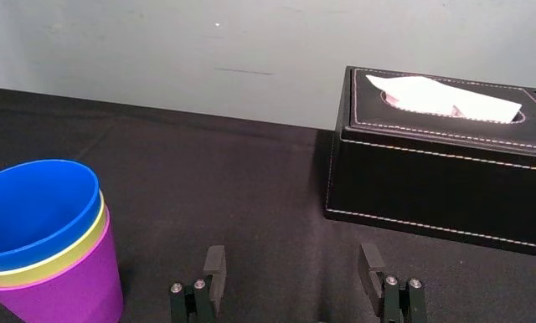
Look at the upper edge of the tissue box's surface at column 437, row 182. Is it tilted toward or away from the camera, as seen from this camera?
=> Toward.
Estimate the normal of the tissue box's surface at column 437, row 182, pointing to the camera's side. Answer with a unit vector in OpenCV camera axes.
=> (-0.20, 0.60, -0.77)
